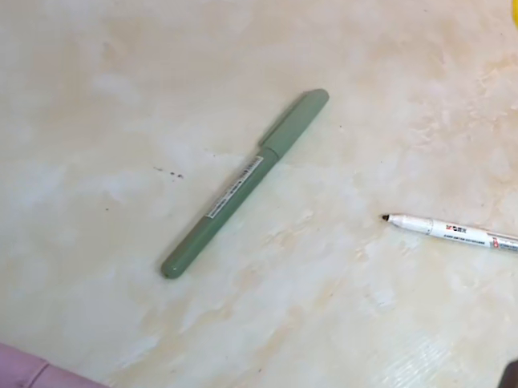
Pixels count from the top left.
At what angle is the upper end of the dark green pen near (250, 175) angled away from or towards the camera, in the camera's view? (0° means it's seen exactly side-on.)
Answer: Away by 30°.
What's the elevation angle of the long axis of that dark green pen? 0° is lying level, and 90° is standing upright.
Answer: 1°.
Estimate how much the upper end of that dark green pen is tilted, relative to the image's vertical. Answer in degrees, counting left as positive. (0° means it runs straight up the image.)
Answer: -39
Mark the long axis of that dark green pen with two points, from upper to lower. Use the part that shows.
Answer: (322, 88) and (166, 277)
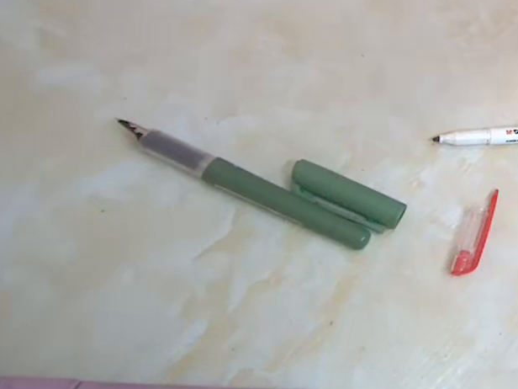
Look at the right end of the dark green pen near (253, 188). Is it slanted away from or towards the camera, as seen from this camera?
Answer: Towards.
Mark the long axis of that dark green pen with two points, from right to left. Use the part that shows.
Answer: (367, 243) and (115, 123)
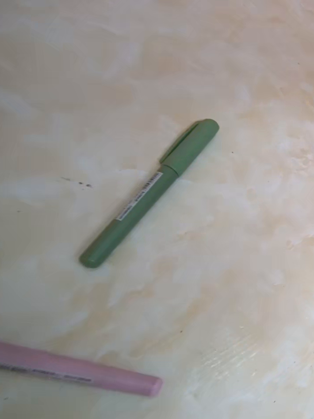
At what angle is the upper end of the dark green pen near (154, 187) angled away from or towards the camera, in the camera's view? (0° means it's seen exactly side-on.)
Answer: Away by 26°.
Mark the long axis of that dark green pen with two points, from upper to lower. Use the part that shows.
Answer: (212, 119) and (86, 267)
